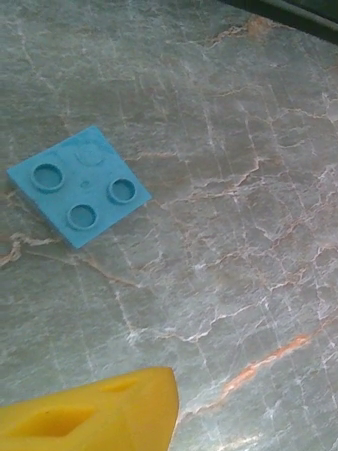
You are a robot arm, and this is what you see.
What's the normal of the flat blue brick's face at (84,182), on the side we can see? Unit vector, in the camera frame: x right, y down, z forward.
(0.29, -0.10, -0.95)

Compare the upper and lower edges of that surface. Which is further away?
Upper

